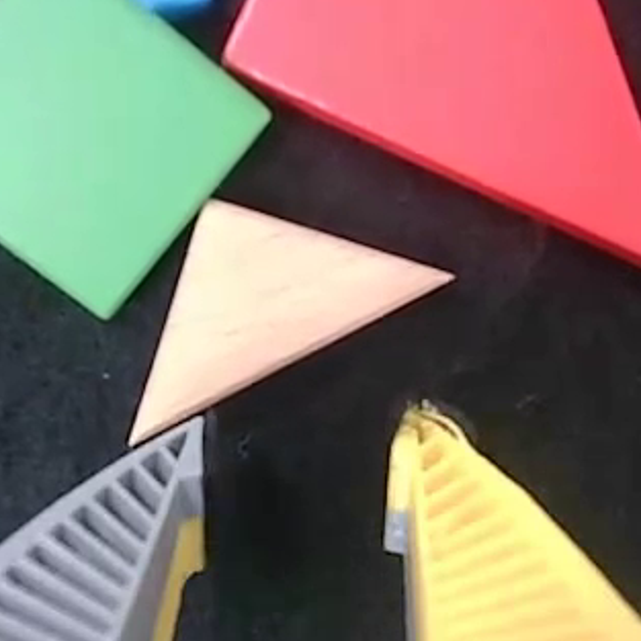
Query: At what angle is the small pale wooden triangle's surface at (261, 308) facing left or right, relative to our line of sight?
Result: 0°.
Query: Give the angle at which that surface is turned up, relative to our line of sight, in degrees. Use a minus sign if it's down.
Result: -2
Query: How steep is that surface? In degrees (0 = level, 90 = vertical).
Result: 0°.
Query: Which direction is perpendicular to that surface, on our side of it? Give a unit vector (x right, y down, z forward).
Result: x=0.06, y=0.05, z=-1.00
